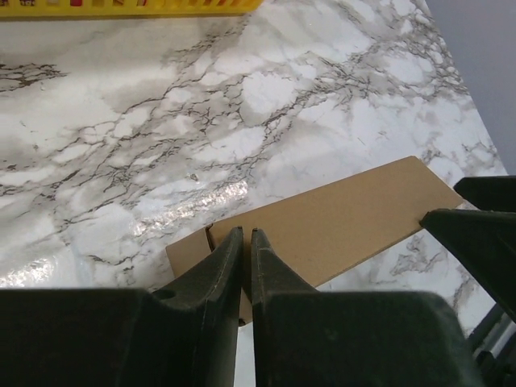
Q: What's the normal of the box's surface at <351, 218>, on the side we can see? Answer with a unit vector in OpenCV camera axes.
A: [0.26, -0.61, -0.75]
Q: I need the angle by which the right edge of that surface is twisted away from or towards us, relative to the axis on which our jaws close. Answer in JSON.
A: {"direction": "away", "degrees": 16}
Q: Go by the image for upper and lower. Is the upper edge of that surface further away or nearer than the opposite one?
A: Further away
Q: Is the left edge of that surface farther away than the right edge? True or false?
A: False
